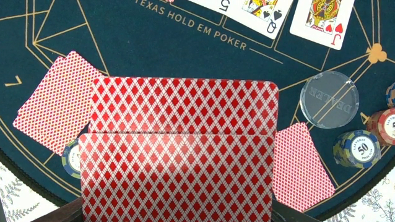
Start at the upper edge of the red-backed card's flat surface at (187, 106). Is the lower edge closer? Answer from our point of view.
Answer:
Yes.
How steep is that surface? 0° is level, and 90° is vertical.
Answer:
8 degrees.
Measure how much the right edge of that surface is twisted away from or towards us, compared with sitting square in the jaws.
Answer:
Towards by 3 degrees.
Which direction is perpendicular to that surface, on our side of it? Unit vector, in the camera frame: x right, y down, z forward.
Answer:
x=0.02, y=-0.23, z=-0.97
